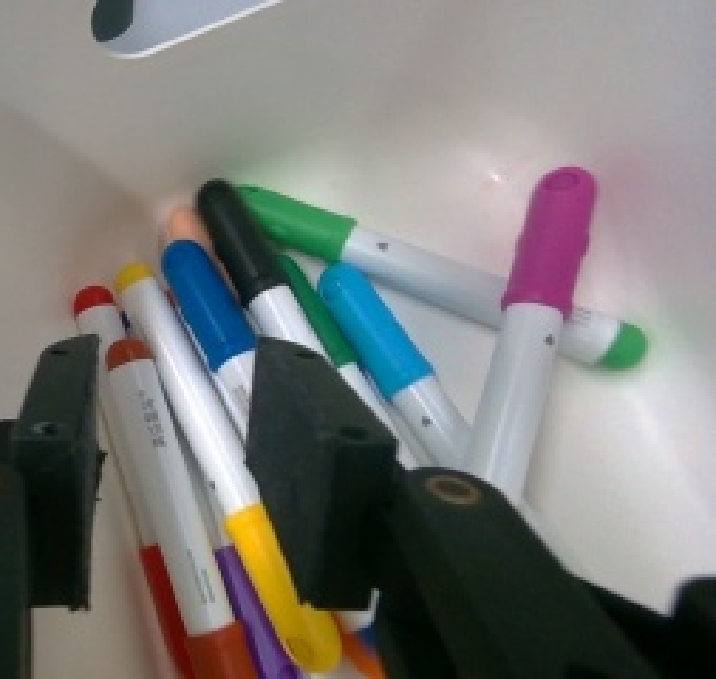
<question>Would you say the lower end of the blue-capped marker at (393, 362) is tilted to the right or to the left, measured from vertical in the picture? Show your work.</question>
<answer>Ends: lower (464, 466); upper (328, 267)
Result: to the right</answer>
